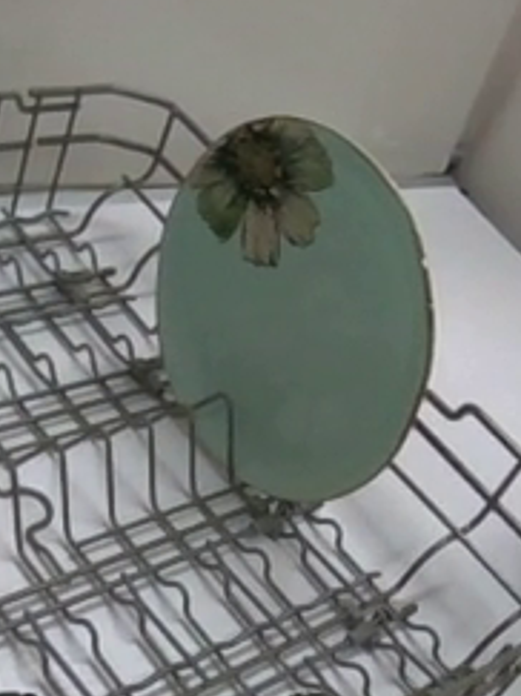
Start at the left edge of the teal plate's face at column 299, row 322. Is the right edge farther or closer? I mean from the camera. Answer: closer
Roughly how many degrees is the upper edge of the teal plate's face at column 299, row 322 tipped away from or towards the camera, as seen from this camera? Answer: towards by 6 deg
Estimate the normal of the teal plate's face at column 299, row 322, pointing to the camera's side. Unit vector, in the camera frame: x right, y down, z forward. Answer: [-0.71, 0.09, -0.69]
